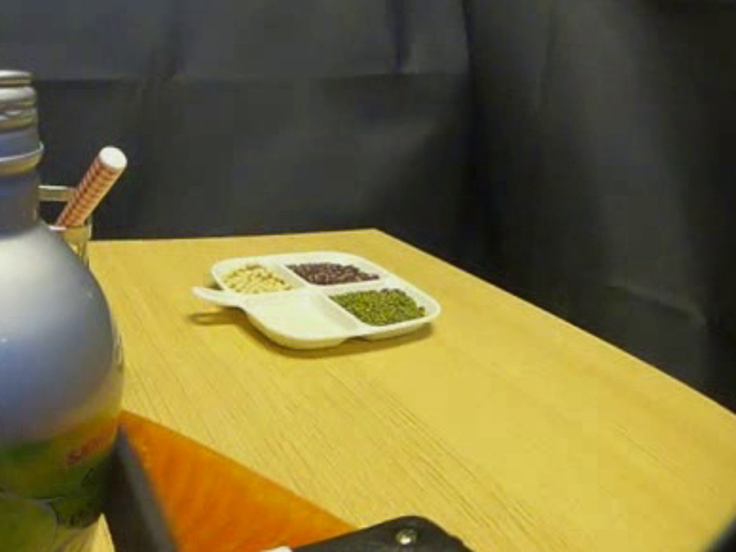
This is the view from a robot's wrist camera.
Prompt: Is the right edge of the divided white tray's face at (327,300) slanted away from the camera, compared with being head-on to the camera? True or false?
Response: True

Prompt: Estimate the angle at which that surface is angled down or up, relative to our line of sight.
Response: Up by 66 degrees

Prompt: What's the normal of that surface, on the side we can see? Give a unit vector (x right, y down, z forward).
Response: (0.16, -0.92, -0.36)

